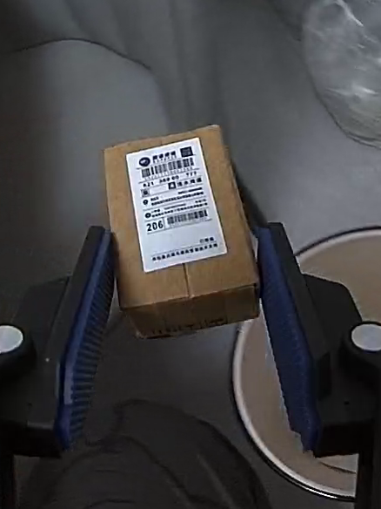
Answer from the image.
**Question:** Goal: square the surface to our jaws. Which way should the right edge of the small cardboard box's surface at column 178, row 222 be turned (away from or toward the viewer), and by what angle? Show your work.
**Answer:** Normal (right, down, forward): x=-0.14, y=-0.44, z=-0.89
Line between the fingertips: x=1.00, y=0.00, z=0.02
Result: turn it 9° away from the viewer

